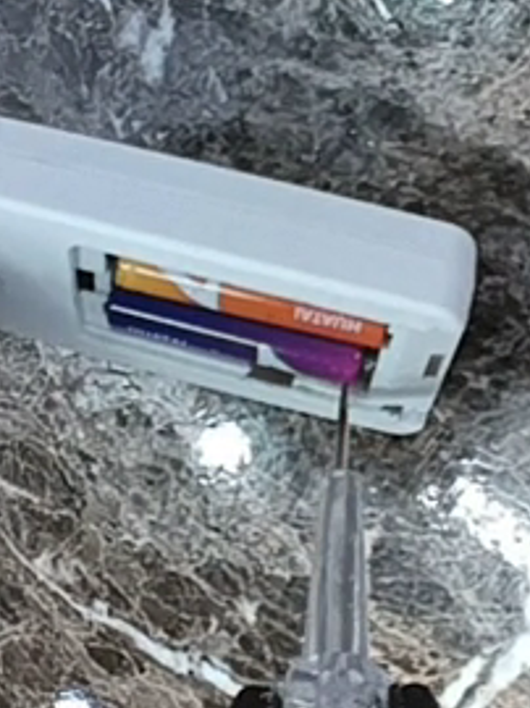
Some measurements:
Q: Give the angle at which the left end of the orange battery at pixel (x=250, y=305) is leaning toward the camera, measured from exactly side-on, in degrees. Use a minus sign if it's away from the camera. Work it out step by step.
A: Ends: left (x=114, y=272); right (x=387, y=338)
Axis, right to left (right, down, forward): (-0.97, -0.24, 0.06)
Result: -5
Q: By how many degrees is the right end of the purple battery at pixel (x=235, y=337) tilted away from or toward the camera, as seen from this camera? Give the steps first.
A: Ends: right (x=364, y=366); left (x=105, y=307)
Axis, left to right (right, down, forward): (0.97, 0.22, -0.08)
Result: Toward the camera by 7 degrees.
